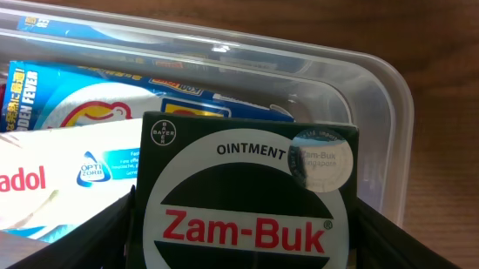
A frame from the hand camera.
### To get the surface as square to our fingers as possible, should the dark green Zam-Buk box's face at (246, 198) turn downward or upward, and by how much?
turn it downward by 34 degrees

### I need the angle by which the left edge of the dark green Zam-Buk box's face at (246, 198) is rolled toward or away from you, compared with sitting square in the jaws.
away from me by 2 degrees

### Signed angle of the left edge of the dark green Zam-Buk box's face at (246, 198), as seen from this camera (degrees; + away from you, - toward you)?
1

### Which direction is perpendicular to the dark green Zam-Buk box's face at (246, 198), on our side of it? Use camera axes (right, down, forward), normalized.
(-0.04, -0.08, -1.00)

